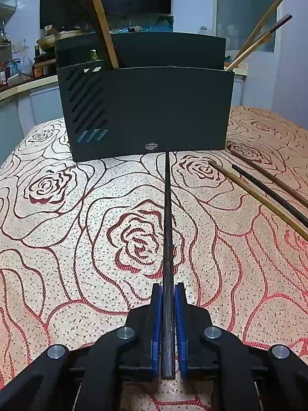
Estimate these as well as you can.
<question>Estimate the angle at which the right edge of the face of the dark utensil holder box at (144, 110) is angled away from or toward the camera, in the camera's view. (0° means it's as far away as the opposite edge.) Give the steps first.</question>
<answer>Normal (right, down, forward): [0.14, 0.63, -0.76]
Result: 6 deg away.</answer>
